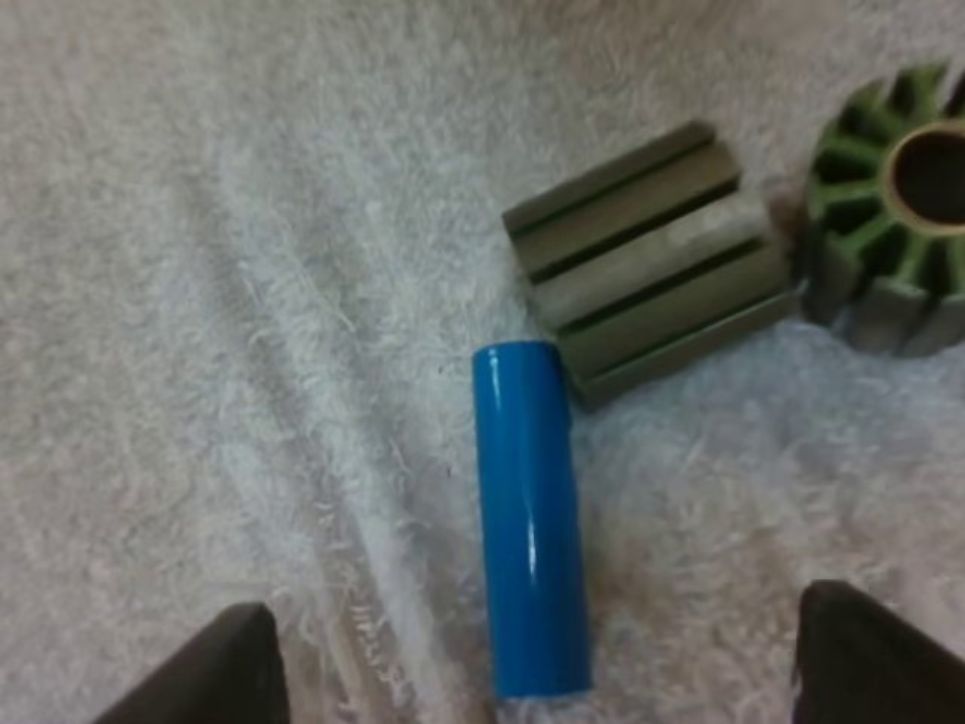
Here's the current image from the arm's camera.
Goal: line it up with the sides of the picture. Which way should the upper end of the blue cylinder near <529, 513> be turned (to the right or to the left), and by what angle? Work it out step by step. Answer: Ends: upper <516, 342>; lower <544, 696>
Result: Turn it right by 4°.
